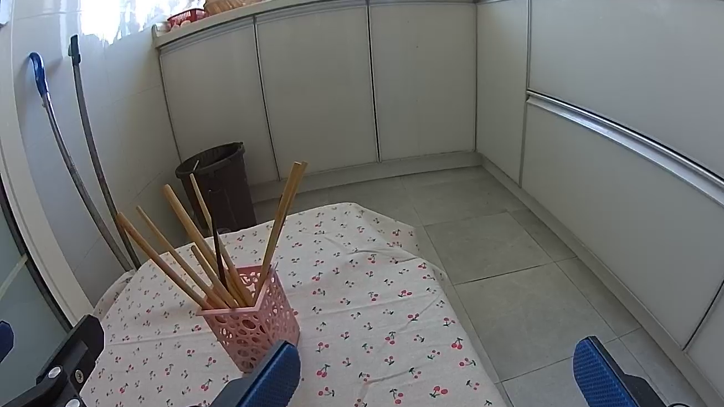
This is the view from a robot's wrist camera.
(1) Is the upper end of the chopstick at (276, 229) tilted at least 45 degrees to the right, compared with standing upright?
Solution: No.
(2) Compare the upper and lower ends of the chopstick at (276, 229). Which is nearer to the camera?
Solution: The upper end.
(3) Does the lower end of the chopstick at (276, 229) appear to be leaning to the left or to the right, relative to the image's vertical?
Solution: To the left.
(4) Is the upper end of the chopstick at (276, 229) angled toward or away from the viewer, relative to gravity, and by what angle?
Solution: Away from the viewer by 10 degrees.
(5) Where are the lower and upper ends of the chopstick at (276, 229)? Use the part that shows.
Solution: (257, 300) and (300, 160)
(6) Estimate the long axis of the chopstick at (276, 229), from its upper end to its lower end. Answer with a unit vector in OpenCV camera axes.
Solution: x=-0.36, y=0.93, z=0.10
